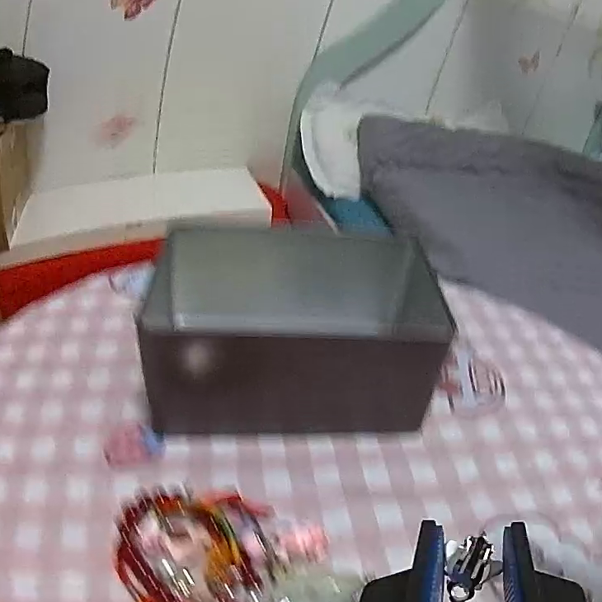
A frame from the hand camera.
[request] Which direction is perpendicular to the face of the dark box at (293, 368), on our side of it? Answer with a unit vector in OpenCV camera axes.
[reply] (0.05, 0.56, -0.82)
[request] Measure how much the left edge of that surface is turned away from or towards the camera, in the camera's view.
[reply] towards by 4 degrees
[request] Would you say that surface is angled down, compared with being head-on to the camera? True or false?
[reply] true
